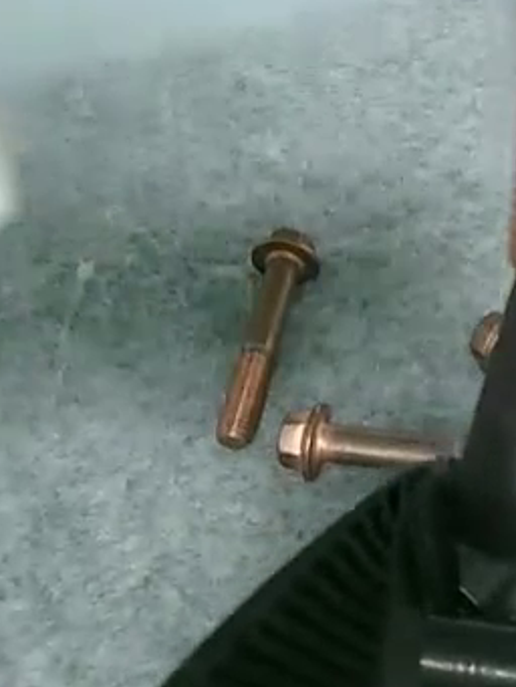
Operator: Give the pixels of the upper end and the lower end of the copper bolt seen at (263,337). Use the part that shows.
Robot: (294,230) and (230,448)
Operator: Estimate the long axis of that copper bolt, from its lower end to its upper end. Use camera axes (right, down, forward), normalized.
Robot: x=0.21, y=-0.78, z=0.59
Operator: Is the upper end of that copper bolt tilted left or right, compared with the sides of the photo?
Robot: Right
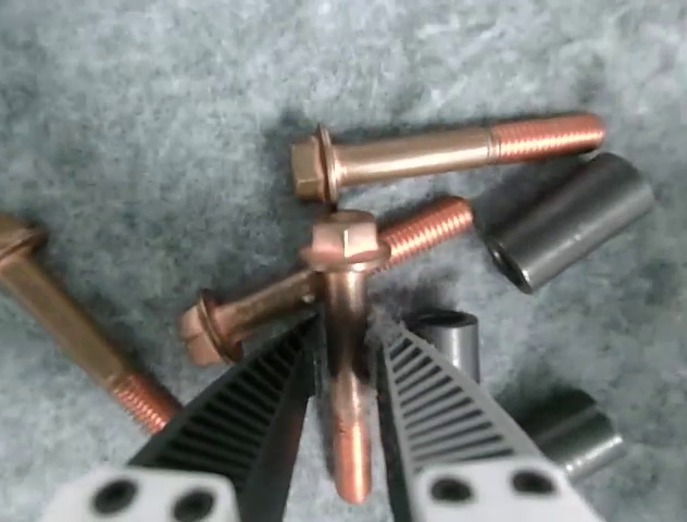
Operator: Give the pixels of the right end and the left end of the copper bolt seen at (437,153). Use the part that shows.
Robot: (604,127) and (292,175)
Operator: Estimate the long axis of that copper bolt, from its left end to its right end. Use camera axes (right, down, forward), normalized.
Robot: x=0.98, y=-0.17, z=0.12
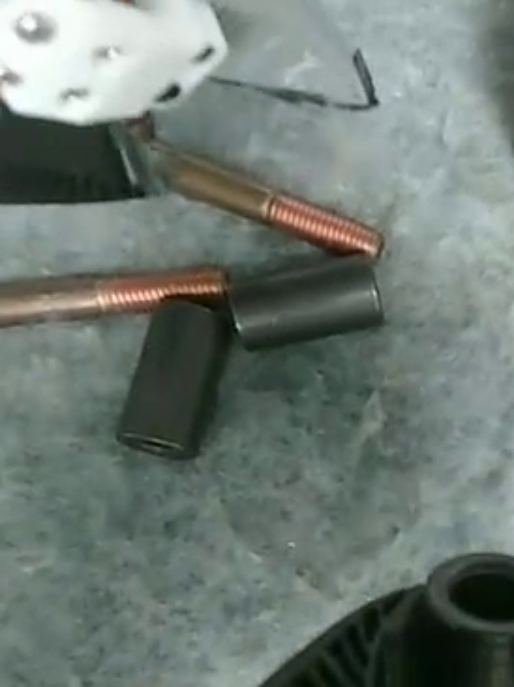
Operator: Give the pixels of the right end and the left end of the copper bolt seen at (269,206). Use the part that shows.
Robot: (381,251) and (144,157)
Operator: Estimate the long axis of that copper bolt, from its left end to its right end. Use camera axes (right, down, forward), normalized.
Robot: x=0.89, y=0.34, z=-0.30
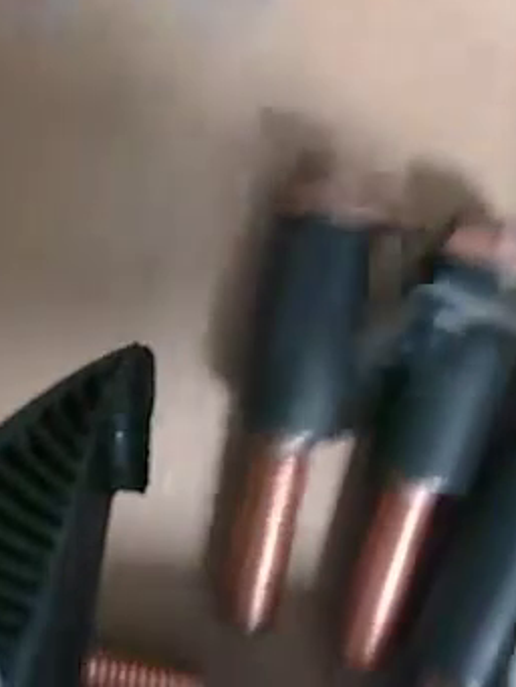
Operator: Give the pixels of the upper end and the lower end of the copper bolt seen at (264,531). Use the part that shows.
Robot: (282,437) and (244,632)
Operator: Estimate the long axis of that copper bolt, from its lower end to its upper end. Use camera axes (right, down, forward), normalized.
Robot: x=0.20, y=-0.98, z=-0.03
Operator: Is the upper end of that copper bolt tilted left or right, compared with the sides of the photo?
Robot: Right
